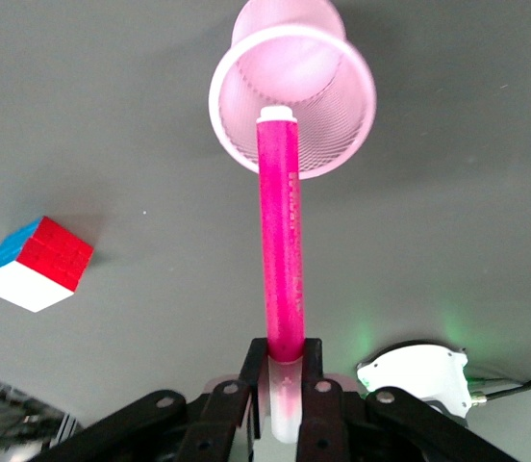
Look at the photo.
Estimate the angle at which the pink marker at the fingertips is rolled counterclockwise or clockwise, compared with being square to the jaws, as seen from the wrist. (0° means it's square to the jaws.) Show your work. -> Ends: lower (285, 362); upper (276, 106)
Axis, upper to lower (right, down, forward): (0.04, 0.97, 0.23)
Fingers: (0.12, -0.08, 0.99)
Result: 0 degrees
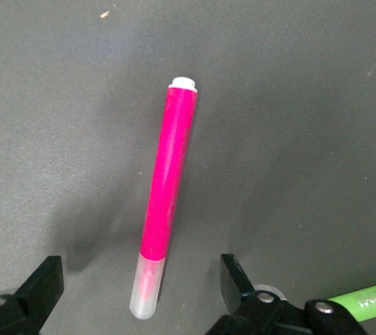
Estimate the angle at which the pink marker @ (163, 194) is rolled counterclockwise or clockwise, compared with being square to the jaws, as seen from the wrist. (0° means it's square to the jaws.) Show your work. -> Ends: lower (139, 318); upper (185, 77)
Axis, upper to lower (right, down, forward): (-0.19, 0.98, 0.10)
Fingers: (-0.10, -0.08, 0.99)
Result: clockwise by 12 degrees
